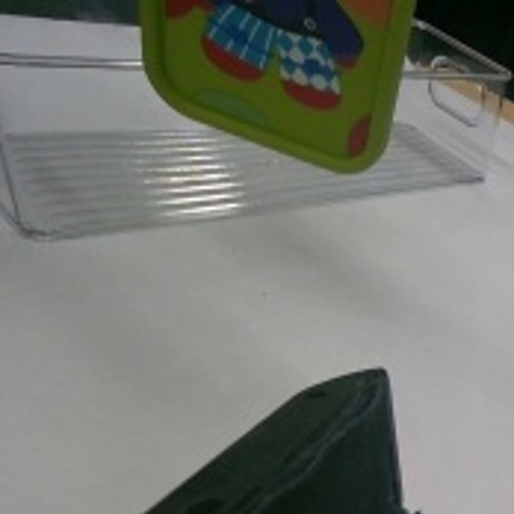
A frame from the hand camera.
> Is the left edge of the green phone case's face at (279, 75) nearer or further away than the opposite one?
Further away.
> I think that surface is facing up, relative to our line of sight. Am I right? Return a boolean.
False
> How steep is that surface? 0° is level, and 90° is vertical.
89 degrees.
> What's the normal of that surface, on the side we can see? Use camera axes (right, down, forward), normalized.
(-0.42, 0.49, -0.76)
